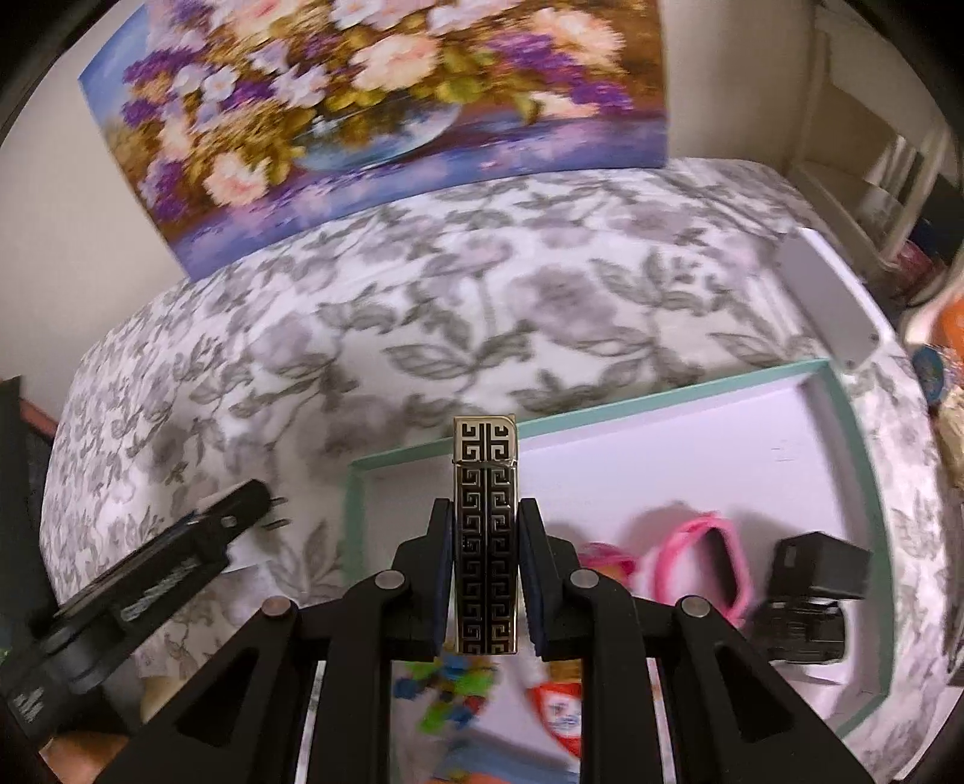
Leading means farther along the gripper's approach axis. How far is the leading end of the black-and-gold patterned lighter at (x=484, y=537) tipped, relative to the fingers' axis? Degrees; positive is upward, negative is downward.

66

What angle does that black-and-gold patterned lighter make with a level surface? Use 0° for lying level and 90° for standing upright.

15°

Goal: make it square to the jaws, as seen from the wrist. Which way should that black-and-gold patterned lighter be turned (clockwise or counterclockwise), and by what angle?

turn it CCW by 1°

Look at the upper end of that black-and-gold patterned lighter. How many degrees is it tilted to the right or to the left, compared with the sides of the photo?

right by 1°

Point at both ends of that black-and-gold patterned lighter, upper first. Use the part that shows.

(x=486, y=415) and (x=481, y=657)

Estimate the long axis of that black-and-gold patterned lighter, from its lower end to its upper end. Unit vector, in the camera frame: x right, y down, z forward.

[0.02, -0.98, 0.22]

